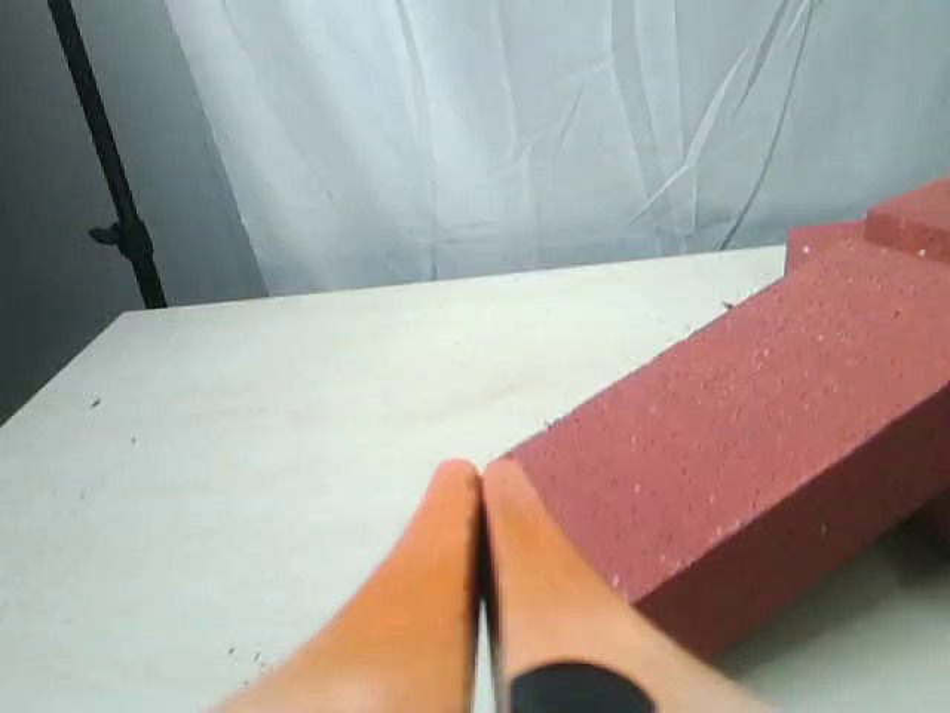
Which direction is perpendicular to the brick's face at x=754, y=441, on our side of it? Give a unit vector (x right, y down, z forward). x=-0.31, y=-0.76, z=-0.57
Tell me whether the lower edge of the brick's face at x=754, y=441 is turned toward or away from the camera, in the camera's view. Toward the camera.
